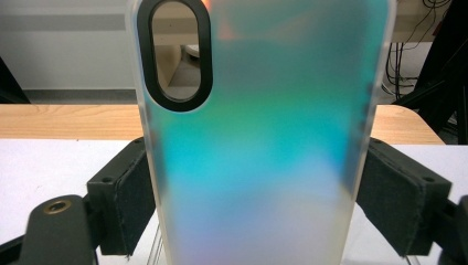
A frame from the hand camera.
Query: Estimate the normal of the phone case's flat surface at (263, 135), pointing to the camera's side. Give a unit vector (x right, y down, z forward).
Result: x=0.03, y=0.44, z=-0.90
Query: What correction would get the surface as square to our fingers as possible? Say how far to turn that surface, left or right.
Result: turn it left by 1 deg
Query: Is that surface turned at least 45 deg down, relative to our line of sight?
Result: no
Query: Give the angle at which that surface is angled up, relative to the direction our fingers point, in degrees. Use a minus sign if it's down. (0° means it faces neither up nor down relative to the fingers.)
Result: -8
